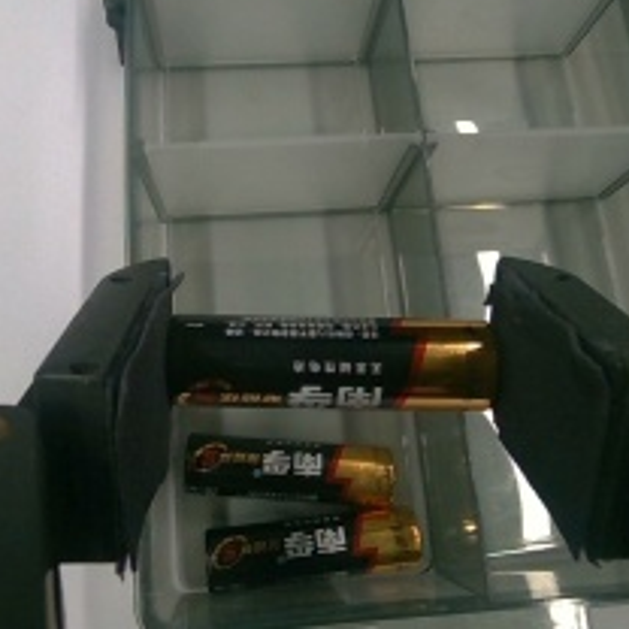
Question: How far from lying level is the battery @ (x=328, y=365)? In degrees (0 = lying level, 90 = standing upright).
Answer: 1 deg

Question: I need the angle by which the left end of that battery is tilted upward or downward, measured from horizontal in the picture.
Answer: 1 deg up

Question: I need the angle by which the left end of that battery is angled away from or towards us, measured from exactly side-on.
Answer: 6 deg towards

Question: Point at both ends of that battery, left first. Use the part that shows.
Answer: (x=168, y=361) and (x=494, y=368)

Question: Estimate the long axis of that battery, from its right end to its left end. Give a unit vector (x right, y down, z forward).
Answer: [-1.00, -0.02, -0.08]

